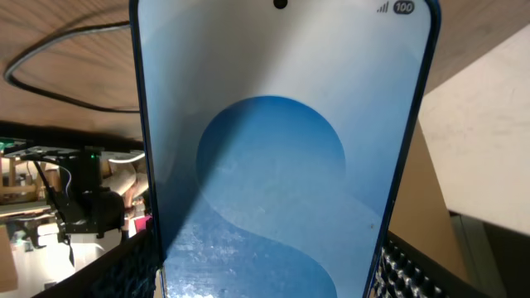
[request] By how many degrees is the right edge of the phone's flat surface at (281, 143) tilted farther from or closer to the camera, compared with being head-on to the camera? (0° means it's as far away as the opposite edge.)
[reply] 1 deg closer
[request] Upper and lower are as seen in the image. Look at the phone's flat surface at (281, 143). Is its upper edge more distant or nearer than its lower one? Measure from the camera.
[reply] nearer
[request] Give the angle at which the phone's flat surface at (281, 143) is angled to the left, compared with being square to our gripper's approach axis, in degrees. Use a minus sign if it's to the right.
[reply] 4
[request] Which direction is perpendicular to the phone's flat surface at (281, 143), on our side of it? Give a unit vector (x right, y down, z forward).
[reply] (-0.07, 0.34, -0.94)
